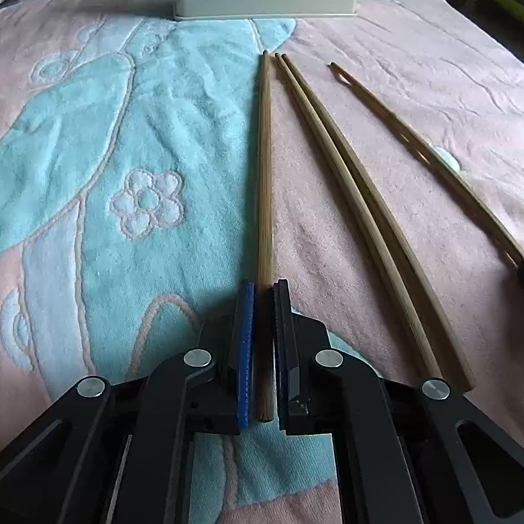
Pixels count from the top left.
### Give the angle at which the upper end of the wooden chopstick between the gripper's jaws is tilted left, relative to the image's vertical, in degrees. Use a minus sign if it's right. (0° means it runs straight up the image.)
0

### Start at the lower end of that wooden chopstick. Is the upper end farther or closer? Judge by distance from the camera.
farther

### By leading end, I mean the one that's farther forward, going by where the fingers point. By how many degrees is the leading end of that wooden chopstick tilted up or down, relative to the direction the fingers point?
up by 35 deg

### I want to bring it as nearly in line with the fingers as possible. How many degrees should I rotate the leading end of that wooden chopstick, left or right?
0 deg

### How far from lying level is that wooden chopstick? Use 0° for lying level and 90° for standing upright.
1 deg

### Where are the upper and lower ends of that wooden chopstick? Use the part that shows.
[264, 50] and [264, 421]

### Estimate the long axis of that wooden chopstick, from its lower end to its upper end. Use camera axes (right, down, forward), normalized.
(0.01, -0.87, 0.50)

